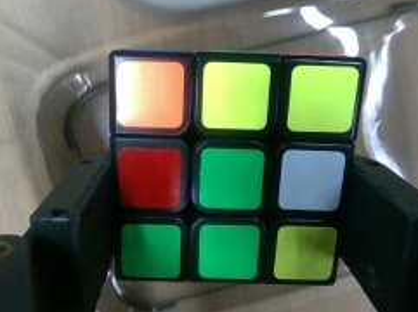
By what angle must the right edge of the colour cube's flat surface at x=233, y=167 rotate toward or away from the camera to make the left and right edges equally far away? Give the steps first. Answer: Normal (right, down, forward): x=0.04, y=0.18, z=-0.98
Result: Turn it toward the camera by 6 degrees.
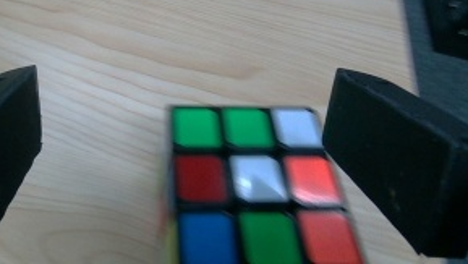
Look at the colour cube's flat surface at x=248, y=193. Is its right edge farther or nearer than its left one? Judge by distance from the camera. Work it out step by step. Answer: Normal (right, down, forward): x=0.23, y=-0.46, z=-0.85
Result: Farther.
